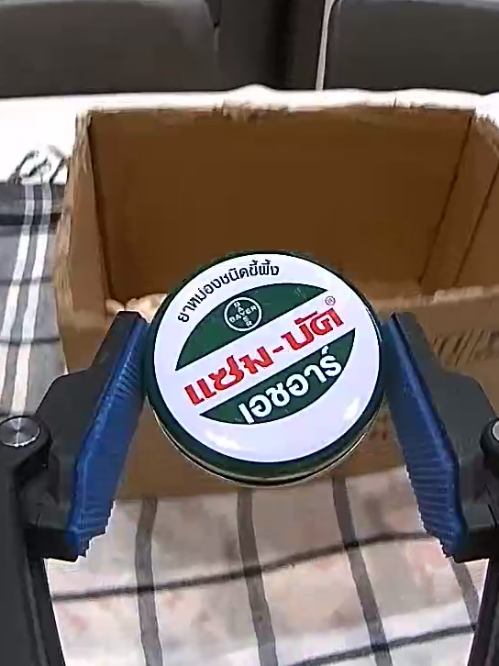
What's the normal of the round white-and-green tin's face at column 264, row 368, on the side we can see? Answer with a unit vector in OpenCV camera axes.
(-0.03, -0.39, -0.92)
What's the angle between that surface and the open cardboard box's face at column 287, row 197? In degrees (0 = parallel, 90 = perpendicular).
73°
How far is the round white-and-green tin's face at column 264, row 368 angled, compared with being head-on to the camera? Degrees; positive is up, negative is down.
19
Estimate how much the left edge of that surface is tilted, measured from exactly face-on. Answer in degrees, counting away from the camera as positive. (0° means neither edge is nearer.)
1
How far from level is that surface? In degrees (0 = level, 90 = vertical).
19°
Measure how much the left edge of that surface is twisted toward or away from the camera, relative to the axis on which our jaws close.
1° away from the camera
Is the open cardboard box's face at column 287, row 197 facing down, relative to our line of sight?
Yes
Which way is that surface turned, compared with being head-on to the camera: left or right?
Right
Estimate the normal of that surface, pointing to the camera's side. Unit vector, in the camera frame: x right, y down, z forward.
(0.16, 0.75, -0.64)
